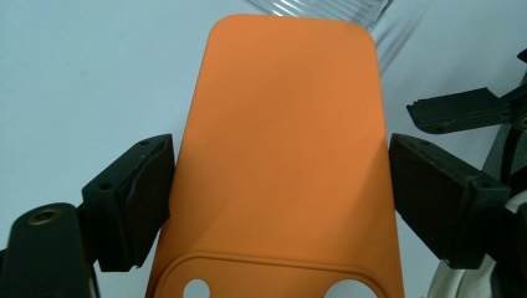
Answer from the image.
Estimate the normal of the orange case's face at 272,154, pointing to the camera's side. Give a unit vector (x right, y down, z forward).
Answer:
x=0.03, y=-0.39, z=-0.92
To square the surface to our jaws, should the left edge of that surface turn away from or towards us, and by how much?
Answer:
turn it away from us by 2 deg
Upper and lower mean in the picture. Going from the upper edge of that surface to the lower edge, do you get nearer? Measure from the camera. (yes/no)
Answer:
yes
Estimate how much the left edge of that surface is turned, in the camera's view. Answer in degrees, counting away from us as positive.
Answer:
-4
